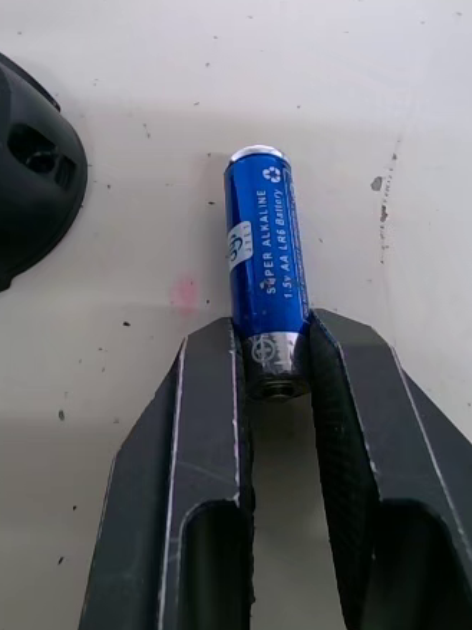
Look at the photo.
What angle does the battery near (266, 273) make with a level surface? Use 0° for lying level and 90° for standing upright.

1°

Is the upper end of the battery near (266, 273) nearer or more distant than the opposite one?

more distant

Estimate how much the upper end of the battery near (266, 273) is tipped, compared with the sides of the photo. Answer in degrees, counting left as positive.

6

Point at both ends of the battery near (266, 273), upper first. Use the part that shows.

(252, 145) and (280, 398)

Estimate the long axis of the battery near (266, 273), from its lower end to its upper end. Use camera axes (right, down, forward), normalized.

(-0.07, -0.90, 0.42)

